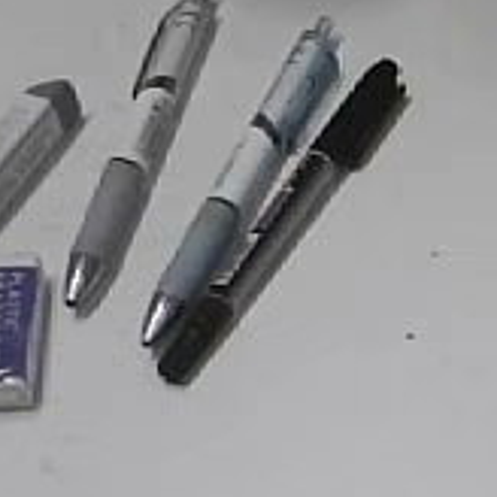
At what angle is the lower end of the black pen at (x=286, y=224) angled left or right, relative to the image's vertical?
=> 38° left.
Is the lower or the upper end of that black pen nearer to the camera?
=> The lower end.
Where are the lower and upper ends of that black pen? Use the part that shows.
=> (x=166, y=379) and (x=403, y=71)
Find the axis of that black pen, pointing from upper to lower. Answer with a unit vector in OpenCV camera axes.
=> (-0.51, 0.67, -0.54)
